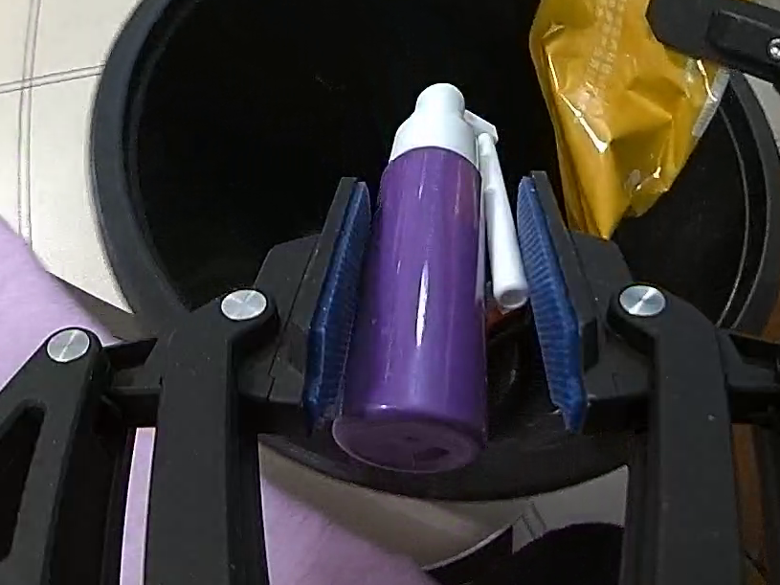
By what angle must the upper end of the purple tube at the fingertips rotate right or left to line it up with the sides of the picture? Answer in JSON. {"turn": "left", "degrees": 4}
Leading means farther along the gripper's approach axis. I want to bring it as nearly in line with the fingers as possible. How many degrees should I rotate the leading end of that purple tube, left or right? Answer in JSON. {"turn": "left", "degrees": 2}
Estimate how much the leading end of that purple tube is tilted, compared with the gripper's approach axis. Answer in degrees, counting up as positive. 17
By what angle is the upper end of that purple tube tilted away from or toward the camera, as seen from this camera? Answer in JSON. {"direction": "away", "degrees": 35}
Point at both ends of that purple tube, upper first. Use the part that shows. x=434, y=147 and x=411, y=472
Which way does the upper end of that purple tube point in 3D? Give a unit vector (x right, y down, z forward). (0.10, -0.83, 0.55)
